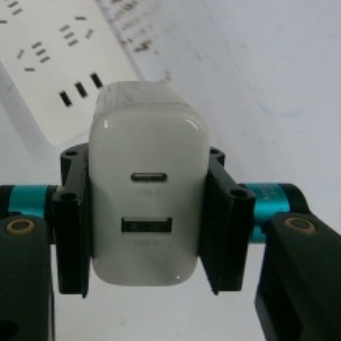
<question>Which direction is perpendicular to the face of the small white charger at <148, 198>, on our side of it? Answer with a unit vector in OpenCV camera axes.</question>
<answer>[0.17, 0.35, -0.92]</answer>
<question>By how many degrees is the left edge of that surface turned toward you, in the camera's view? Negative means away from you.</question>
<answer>7</answer>
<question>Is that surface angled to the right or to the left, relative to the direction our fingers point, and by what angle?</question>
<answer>1 degree left</answer>
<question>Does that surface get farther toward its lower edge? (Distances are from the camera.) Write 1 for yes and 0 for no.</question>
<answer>1</answer>
